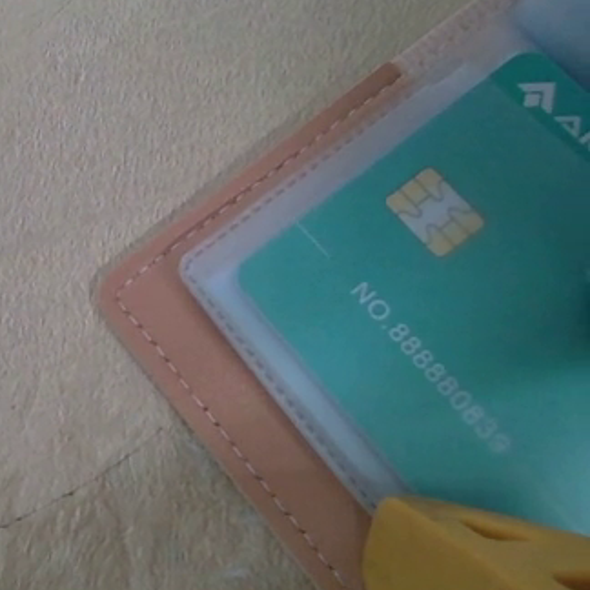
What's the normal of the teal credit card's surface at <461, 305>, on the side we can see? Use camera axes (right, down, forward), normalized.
[0.18, -0.20, -0.96]
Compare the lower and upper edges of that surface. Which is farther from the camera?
upper
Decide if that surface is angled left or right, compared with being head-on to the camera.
right
